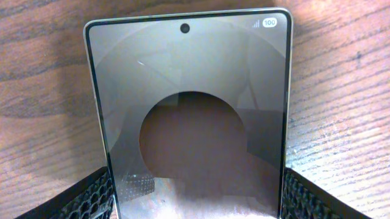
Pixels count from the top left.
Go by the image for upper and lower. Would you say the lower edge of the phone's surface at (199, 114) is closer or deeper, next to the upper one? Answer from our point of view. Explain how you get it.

Normal (right, down, forward): x=-0.03, y=0.28, z=-0.96
Result: Deeper

